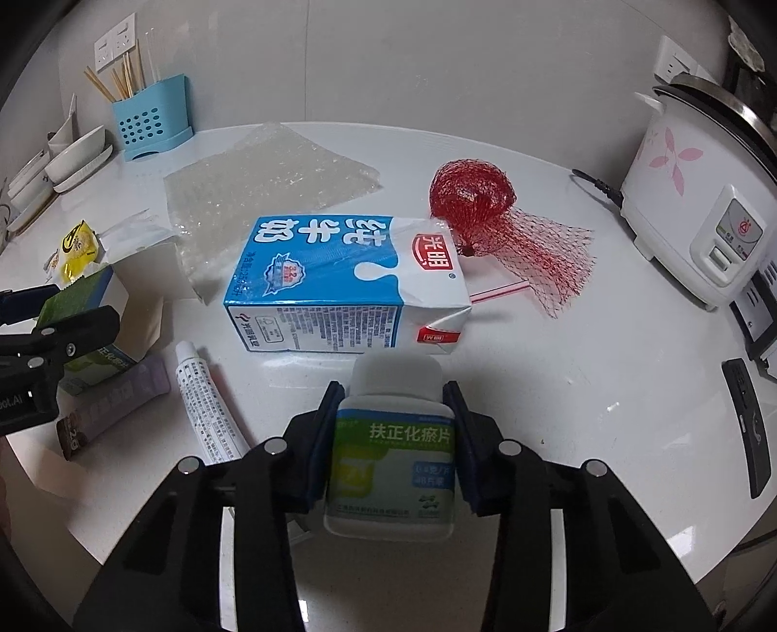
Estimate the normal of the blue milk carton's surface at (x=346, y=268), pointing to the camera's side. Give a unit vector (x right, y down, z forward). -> [0.10, -0.58, -0.81]
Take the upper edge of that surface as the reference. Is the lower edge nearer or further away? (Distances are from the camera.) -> nearer
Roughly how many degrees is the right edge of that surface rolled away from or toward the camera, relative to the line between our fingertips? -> 7° away from the camera
